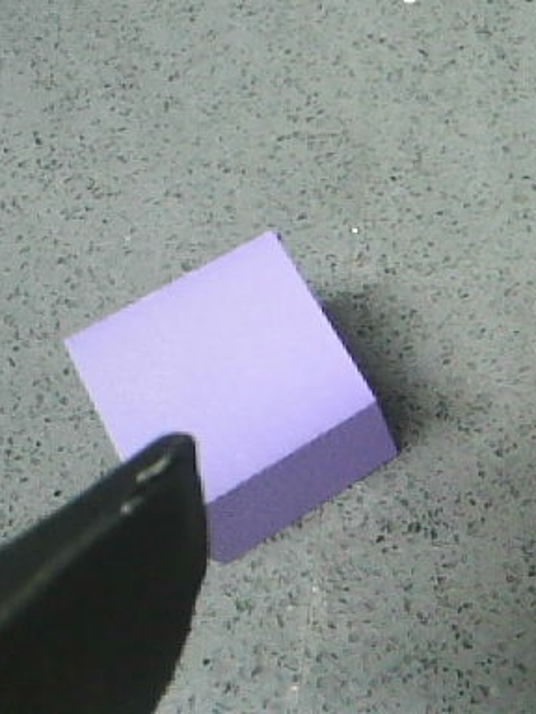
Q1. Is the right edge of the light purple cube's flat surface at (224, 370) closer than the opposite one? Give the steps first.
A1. Normal (right, down, forward): x=-0.21, y=-0.31, z=-0.93
Result: Yes

